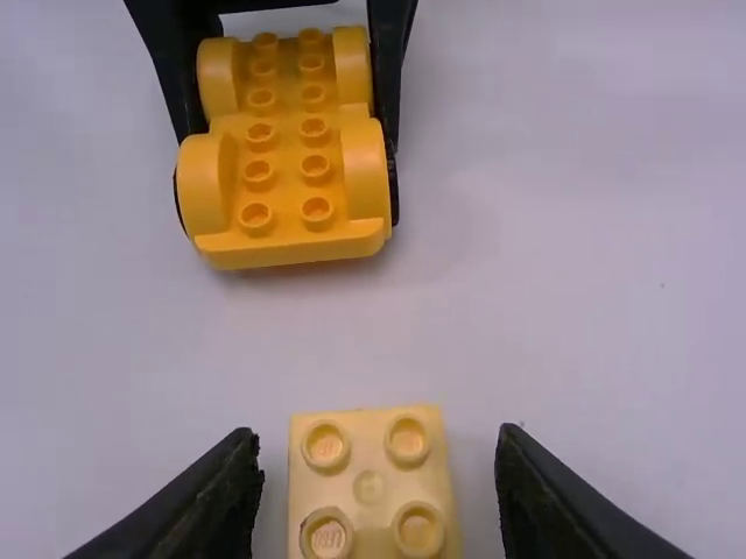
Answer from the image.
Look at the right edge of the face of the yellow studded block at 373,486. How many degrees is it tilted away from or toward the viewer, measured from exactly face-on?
1 degree toward
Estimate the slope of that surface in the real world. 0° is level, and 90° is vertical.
1 degree
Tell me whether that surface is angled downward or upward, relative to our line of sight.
Up
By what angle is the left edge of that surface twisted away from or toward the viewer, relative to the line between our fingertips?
0 degrees
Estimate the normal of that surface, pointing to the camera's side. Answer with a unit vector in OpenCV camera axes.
x=-0.01, y=-0.57, z=-0.82
